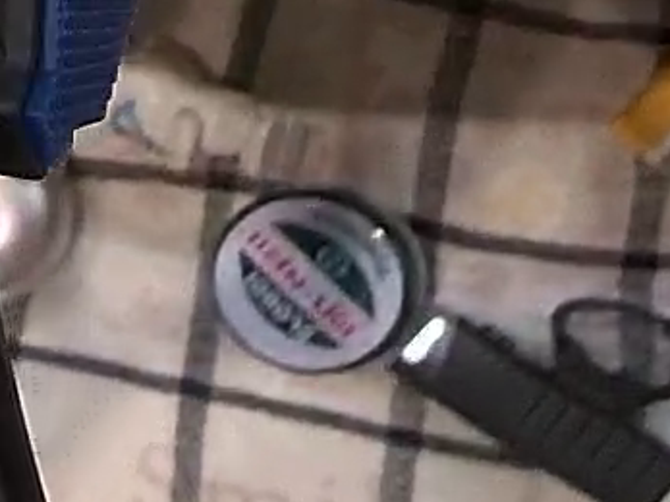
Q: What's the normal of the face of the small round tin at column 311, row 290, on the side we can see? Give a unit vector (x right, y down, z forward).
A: [-0.24, 0.09, -0.97]
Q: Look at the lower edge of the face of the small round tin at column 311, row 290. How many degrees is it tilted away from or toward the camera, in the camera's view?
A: 7 degrees away from the camera
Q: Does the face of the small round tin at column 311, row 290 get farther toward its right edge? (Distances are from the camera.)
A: no
